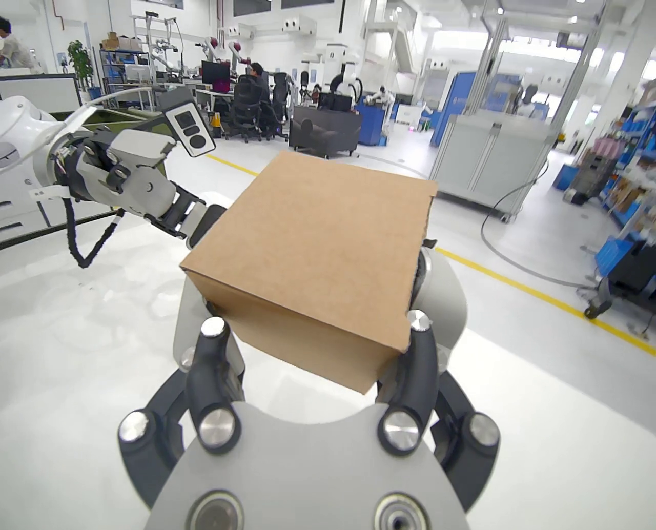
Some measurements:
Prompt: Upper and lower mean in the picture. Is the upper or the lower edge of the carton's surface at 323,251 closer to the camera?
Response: lower

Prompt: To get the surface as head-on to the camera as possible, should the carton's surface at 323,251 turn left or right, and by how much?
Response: turn it left by 1 deg

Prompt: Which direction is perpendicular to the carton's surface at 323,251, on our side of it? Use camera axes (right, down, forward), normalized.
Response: (0.03, -0.57, -0.82)

